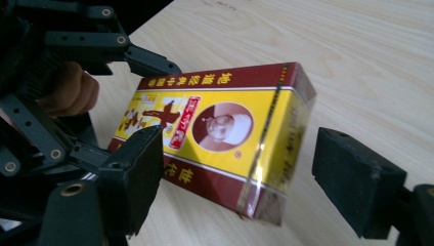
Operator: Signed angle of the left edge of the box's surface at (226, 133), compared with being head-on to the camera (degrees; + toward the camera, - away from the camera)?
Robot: -38
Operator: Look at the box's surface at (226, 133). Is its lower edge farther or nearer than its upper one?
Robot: nearer
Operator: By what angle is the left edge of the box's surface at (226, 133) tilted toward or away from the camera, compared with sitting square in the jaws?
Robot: 37 deg away
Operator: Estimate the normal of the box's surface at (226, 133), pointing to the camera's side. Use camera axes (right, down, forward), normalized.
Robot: x=-0.60, y=-0.42, z=-0.69
